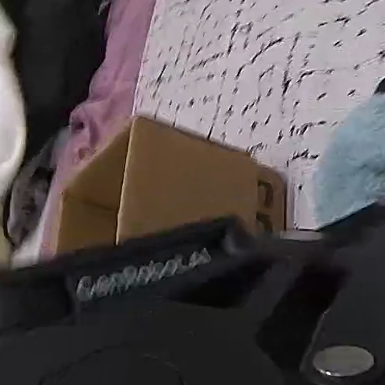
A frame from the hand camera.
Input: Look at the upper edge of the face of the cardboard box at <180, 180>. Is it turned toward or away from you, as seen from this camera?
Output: Away from me.
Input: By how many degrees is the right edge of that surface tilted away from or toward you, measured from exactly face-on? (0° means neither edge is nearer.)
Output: Away from me by 23 degrees.
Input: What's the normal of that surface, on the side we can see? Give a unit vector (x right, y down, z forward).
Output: x=0.38, y=-0.31, z=-0.87
